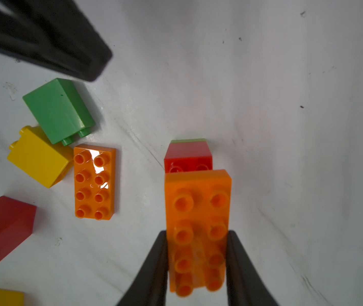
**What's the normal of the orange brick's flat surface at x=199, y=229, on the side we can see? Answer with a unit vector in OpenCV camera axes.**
x=0.01, y=0.20, z=-0.98

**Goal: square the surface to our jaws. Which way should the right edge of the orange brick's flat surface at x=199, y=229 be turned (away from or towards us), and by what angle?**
turn it towards us by 6°

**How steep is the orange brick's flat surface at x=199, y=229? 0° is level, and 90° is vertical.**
5°

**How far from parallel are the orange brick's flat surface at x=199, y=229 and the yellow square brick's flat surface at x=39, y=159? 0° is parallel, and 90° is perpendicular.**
6°

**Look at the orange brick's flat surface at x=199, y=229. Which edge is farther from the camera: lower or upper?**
the lower edge

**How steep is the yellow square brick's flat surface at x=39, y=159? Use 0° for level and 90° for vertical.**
1°

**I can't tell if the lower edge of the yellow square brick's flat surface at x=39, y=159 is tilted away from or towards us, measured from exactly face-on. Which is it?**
away from us

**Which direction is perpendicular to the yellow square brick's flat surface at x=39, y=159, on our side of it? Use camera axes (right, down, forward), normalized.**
x=-0.05, y=0.28, z=-0.96

